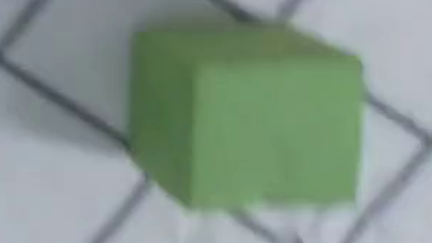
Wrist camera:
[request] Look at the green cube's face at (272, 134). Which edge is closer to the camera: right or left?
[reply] the left edge
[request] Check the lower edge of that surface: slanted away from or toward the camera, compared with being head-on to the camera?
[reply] away from the camera
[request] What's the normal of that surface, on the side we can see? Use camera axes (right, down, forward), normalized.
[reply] [0.37, 0.30, -0.88]
